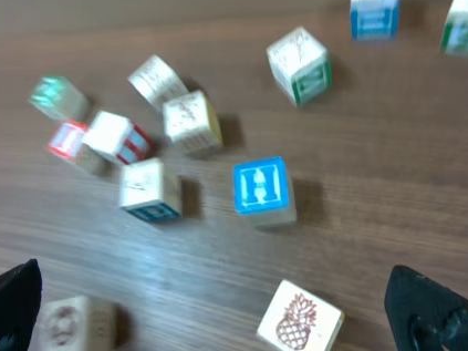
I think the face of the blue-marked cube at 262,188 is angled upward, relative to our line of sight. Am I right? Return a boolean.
true
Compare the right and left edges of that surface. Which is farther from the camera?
the left edge
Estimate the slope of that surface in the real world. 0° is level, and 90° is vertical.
1°
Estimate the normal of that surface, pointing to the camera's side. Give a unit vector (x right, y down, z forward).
(-0.32, -0.38, -0.87)
